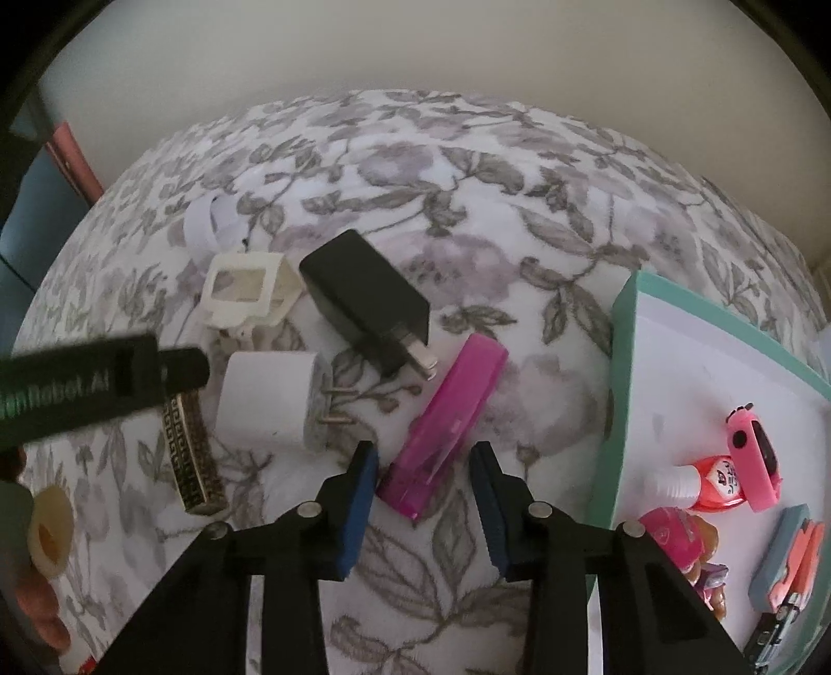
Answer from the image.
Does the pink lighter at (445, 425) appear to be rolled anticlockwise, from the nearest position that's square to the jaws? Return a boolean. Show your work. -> Ends: upper (493, 339); lower (394, 509)
Axis, lower to upper (right, down, forward): [0.51, -0.80, 0.32]
Fingers: [0.02, -0.17, 0.99]
Result: False
